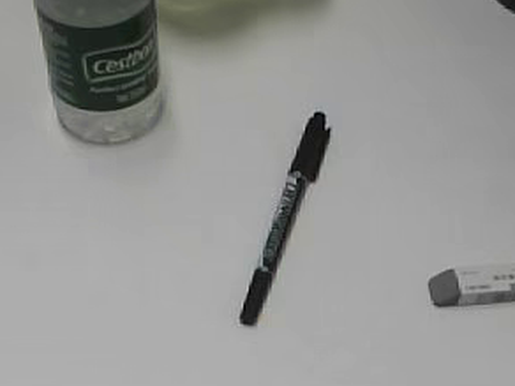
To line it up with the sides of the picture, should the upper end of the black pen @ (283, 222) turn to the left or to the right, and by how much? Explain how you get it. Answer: Ends: upper (324, 114); lower (245, 325)
Result: Turn it 21° left
